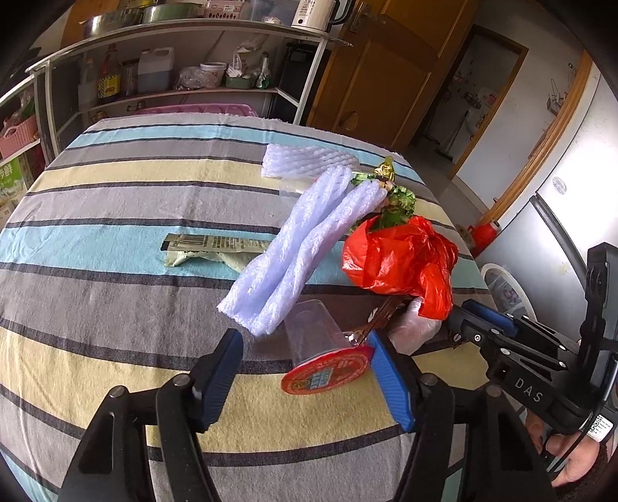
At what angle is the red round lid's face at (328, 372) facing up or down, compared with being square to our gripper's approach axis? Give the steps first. Normal (right, down, forward): (0.24, 0.52, -0.82)
Fingers: (-0.02, -0.19, 0.98)
Result: Down by 22 degrees
